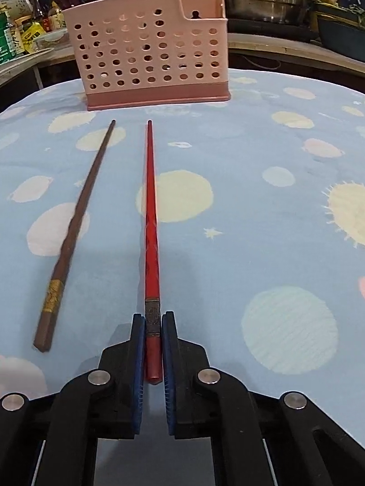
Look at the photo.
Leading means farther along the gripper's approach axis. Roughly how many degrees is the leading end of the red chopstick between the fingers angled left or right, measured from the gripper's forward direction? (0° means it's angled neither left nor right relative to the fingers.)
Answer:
1° left
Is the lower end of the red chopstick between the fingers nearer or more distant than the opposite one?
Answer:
Nearer
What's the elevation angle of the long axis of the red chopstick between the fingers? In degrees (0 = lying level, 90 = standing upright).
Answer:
1°
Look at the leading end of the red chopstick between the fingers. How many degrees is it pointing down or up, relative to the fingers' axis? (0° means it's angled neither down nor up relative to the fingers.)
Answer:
36° up
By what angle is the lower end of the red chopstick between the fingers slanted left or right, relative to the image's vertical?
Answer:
1° right
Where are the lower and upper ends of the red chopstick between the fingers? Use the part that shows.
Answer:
(153, 384) and (149, 120)
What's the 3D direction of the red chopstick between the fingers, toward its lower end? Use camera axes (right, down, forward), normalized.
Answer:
(0.08, 0.74, -0.66)
